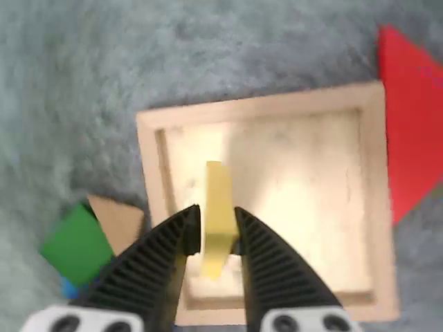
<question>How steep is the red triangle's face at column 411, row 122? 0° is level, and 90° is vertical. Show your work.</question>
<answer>Normal (right, down, forward): (-0.19, 0.18, -0.96)
Up: (-0.24, 0.19, -0.95)
Result: 3 degrees.</answer>
